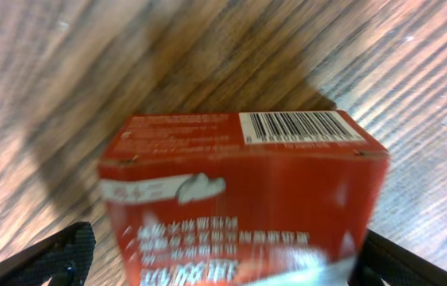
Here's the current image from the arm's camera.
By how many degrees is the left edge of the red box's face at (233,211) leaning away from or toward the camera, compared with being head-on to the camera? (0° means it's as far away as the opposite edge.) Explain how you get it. Normal (right, down, forward): (0.01, 0.42, -0.91)
Result: Toward by 3 degrees.
